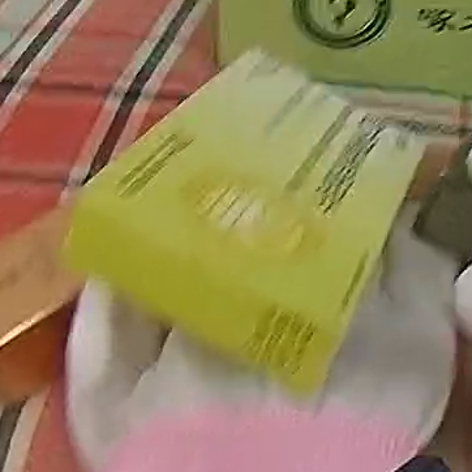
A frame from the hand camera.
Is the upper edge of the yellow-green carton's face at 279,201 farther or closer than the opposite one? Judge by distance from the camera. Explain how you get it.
Normal (right, down, forward): (0.34, -0.78, -0.52)
Result: Farther.
